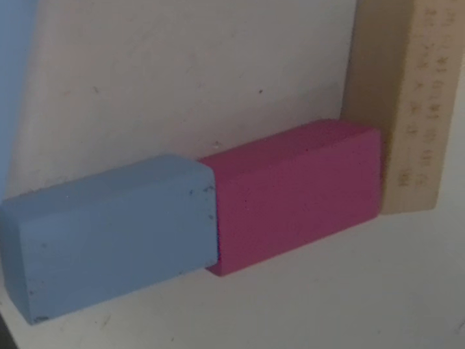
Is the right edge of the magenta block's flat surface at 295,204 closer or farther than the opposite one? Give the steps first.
Normal (right, down, forward): [0.76, 0.25, -0.60]
Result: Farther.

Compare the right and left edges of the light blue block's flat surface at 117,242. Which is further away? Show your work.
Normal (right, down, forward): [0.74, 0.27, -0.61]
Result: Right.

